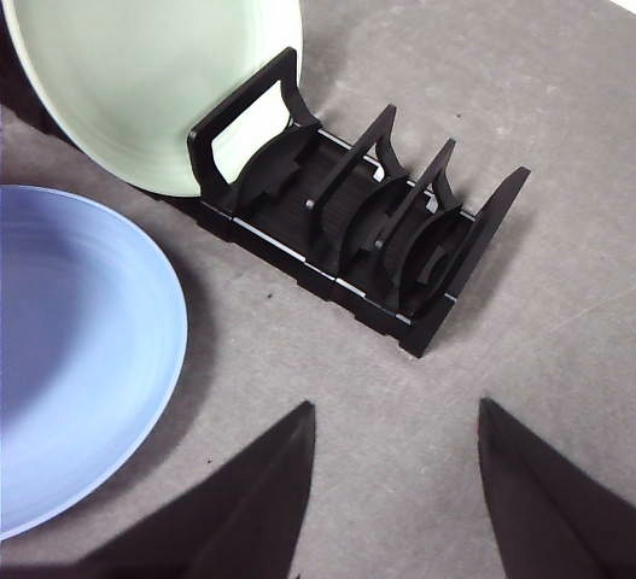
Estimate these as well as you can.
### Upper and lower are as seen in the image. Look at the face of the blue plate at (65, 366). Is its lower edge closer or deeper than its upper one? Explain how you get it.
Normal (right, down, forward): (0.05, -0.48, -0.88)
Result: Closer

